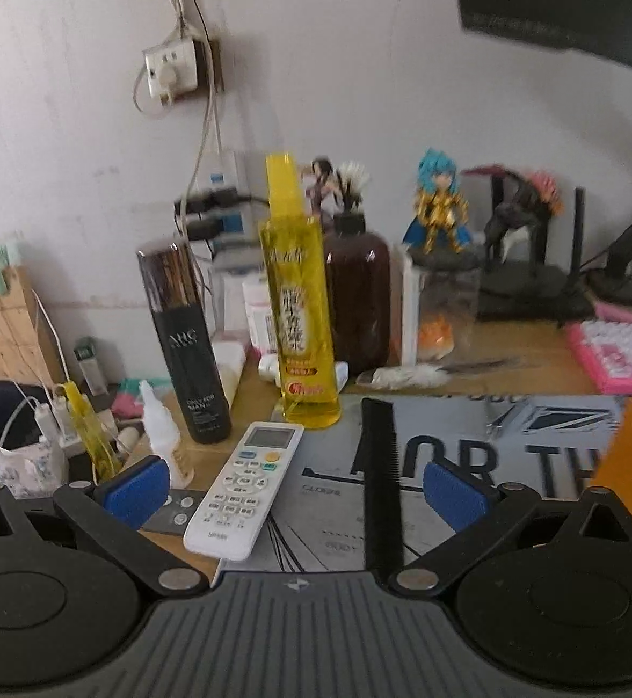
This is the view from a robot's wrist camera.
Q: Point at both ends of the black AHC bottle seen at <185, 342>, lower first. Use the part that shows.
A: <214, 444> and <162, 239>
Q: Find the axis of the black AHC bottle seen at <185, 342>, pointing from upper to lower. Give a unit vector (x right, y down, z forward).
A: (0.09, 0.88, 0.47)
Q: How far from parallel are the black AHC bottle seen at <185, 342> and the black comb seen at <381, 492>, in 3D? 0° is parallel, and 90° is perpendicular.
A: 87°
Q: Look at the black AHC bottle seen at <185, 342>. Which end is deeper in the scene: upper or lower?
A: lower
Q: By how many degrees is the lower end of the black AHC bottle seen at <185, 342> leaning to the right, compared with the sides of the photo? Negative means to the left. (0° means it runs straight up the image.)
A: 14
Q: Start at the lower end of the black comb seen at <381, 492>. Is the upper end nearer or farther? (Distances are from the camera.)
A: farther
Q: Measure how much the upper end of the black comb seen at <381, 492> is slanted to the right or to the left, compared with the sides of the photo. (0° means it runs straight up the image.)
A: 3° left
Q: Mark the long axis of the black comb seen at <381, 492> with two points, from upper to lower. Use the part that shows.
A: <375, 397> and <384, 585>
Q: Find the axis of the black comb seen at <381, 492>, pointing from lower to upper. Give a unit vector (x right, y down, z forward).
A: (0.07, -0.52, 0.85)
